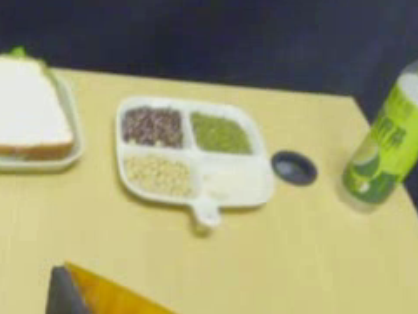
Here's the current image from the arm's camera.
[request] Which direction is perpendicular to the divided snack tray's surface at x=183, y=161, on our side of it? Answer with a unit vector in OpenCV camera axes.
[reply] x=0.31, y=-0.70, z=-0.65
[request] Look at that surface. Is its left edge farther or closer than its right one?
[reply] Closer
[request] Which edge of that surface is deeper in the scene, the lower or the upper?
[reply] The upper edge
